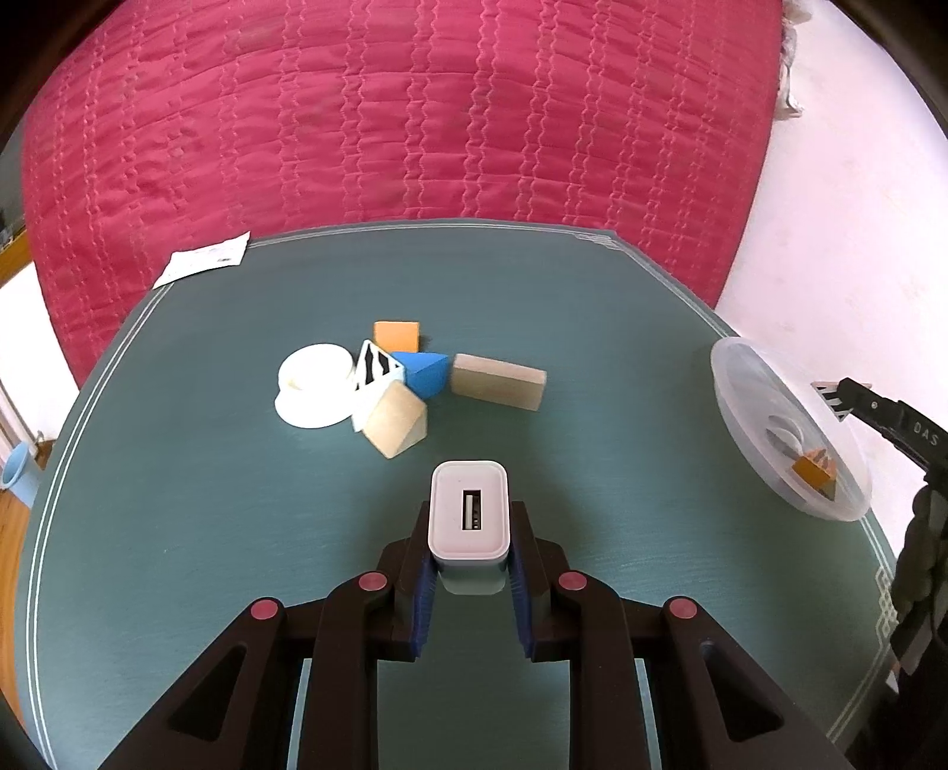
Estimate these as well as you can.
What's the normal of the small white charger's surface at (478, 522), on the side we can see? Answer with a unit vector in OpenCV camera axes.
[-0.01, -0.68, -0.73]
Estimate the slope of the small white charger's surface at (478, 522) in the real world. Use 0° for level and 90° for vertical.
8 deg.
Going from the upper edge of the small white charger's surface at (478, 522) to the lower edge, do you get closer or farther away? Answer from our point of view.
Closer.
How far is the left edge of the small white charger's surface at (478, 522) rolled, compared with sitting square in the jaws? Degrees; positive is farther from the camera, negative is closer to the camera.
1
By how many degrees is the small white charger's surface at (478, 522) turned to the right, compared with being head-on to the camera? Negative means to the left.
0
